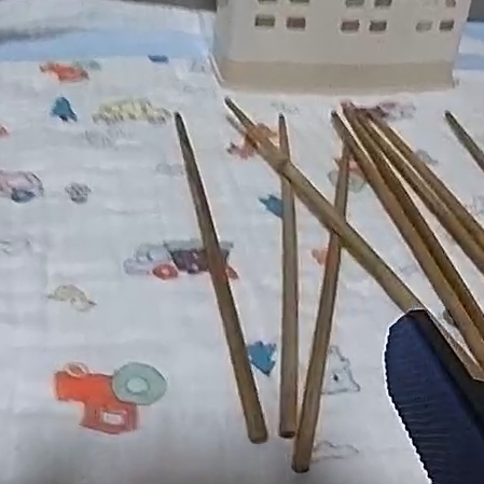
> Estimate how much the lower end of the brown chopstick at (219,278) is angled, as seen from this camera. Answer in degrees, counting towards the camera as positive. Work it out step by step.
Ends: lower (260,443); upper (177,113)
Axis, upper to lower (right, down, forward): x=0.21, y=0.68, z=-0.71
Result: 46
